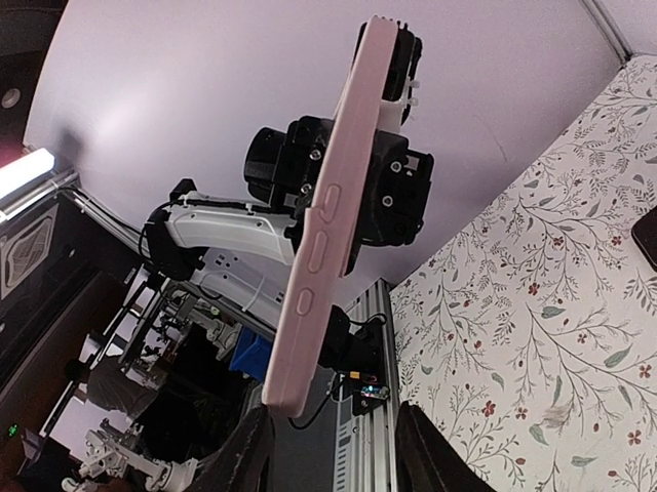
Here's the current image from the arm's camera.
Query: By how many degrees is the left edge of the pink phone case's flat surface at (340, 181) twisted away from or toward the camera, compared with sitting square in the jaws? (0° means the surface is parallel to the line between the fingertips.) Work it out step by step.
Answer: Normal (right, down, forward): [0.18, -0.13, -0.97]
Line between the fingertips: [1.00, -0.02, -0.01]
Result: Toward by 11°
